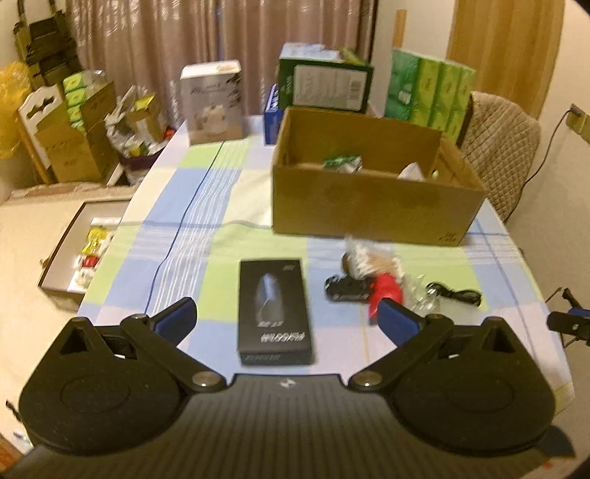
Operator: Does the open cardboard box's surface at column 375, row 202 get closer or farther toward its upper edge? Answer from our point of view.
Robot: Closer
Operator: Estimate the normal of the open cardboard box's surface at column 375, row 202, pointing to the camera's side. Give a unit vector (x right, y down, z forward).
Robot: [-0.06, 0.75, -0.66]
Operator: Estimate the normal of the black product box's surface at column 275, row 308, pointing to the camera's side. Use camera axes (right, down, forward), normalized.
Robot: [0.08, -0.69, -0.72]
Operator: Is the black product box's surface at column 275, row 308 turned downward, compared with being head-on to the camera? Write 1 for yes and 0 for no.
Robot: 0
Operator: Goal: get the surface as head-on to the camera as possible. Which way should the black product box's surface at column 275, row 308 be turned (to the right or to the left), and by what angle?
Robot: Turn it 1 deg left
